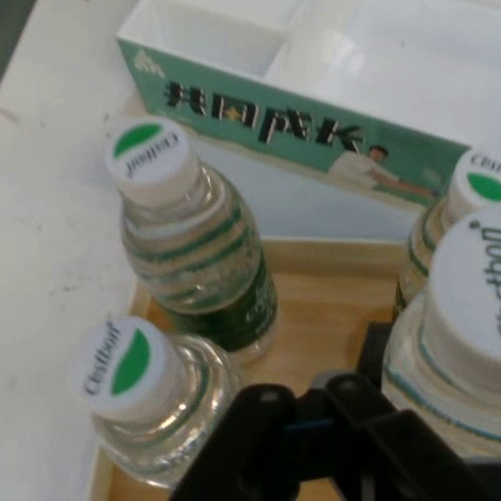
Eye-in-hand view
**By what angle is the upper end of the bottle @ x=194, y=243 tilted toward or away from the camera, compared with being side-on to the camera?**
53° toward

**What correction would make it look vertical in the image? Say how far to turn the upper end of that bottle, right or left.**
turn it 29° right

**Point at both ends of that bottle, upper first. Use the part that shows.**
x=127, y=124 and x=257, y=357

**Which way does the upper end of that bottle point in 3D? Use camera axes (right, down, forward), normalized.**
x=-0.24, y=-0.56, z=-0.80

